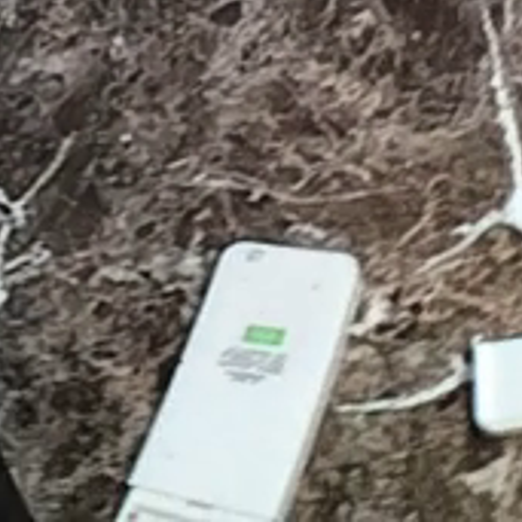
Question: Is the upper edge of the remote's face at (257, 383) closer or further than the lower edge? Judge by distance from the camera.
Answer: Further.

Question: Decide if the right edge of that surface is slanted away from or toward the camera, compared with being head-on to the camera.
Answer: Toward.

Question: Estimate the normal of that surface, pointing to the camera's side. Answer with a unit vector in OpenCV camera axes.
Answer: (-0.21, -0.46, -0.86)

